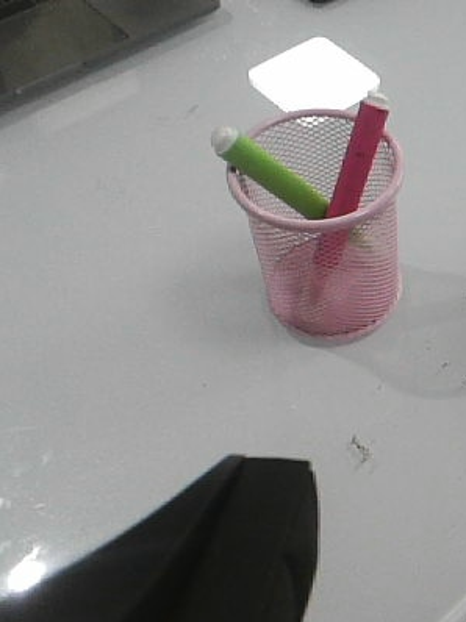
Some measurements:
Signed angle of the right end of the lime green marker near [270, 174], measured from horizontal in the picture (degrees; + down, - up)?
36
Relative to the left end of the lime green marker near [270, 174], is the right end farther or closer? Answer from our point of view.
Farther.
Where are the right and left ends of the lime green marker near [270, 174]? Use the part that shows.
[325, 214] and [213, 132]
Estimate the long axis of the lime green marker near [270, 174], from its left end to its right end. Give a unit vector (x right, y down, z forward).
[0.73, 0.39, 0.56]
